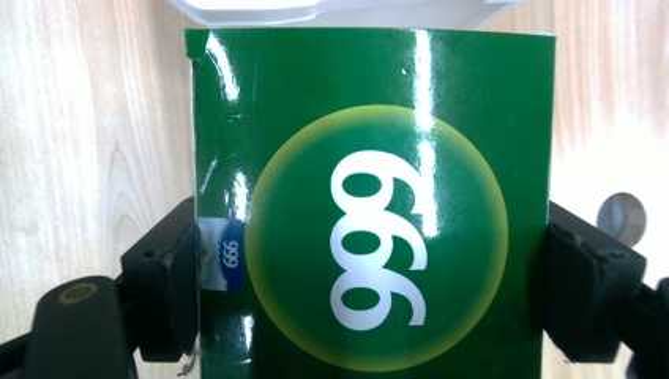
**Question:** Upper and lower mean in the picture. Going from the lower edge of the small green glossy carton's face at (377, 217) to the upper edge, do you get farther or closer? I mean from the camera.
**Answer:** closer

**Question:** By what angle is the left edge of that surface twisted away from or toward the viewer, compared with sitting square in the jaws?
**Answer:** 0°

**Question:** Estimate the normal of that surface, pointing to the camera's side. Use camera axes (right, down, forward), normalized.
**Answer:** (0.01, 0.09, -1.00)

